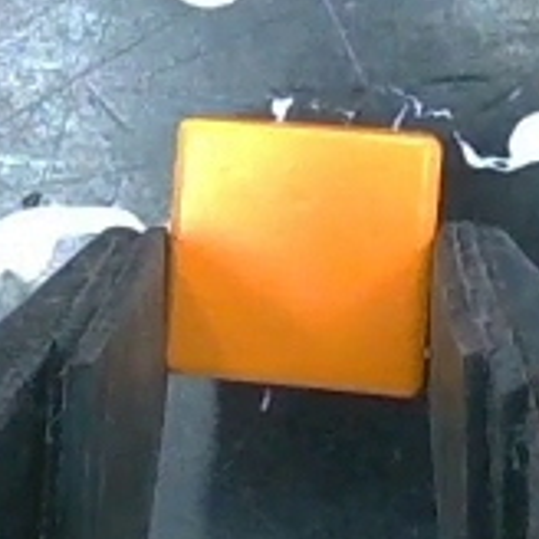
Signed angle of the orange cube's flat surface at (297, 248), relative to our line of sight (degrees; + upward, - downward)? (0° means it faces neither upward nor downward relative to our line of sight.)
-5
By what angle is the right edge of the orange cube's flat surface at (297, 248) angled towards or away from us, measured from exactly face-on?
3 deg towards
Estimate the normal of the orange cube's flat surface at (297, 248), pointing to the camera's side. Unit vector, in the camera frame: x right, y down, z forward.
x=-0.07, y=0.11, z=-0.99
